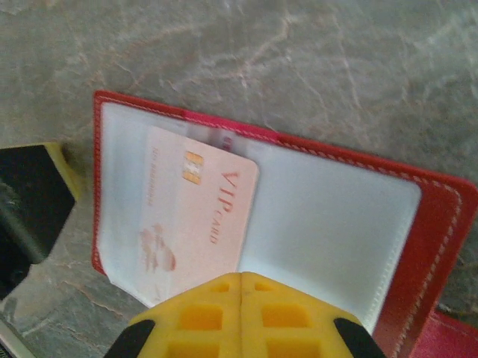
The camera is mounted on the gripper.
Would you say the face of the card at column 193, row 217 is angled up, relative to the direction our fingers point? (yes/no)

yes

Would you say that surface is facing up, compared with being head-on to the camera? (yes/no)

no

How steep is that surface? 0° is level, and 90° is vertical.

3°

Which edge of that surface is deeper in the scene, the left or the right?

left

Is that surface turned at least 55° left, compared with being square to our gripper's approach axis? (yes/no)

no

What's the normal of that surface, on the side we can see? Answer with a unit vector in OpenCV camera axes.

(-0.54, 0.15, -0.83)

